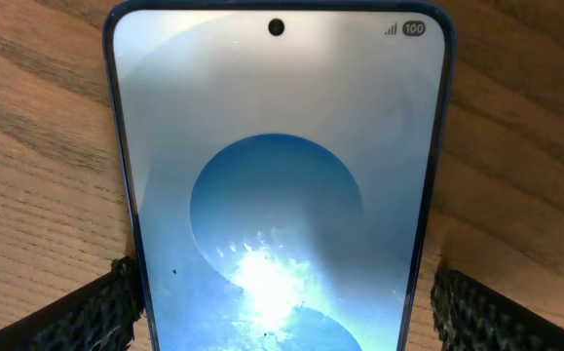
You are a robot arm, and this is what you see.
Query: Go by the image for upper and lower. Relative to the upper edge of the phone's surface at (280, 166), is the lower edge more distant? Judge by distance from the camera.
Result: yes
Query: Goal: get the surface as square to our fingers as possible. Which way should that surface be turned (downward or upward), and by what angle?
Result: turn it down by 10 degrees
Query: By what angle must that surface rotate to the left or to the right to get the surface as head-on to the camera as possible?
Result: turn it right by 3 degrees
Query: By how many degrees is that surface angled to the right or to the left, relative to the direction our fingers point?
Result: left by 1 degree
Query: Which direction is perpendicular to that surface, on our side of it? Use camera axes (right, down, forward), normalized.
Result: x=-0.04, y=0.28, z=-0.96
